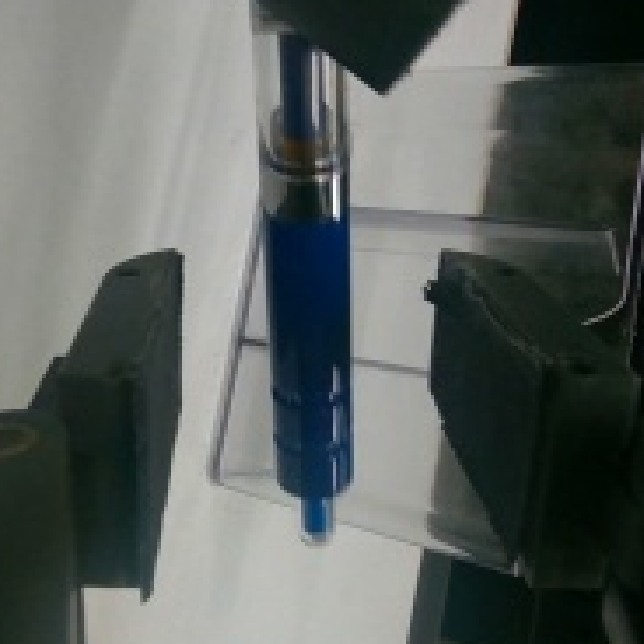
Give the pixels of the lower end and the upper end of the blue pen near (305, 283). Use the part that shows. (318, 544) and (293, 27)
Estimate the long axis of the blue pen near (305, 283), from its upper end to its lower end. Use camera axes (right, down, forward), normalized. (0.04, 0.93, 0.37)
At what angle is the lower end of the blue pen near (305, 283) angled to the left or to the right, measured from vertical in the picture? 3 degrees right
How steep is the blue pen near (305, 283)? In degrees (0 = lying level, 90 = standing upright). 0 degrees
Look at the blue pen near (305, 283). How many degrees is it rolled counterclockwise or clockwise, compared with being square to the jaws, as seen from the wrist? 4 degrees CCW
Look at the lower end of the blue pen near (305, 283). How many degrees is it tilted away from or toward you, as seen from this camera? 21 degrees away
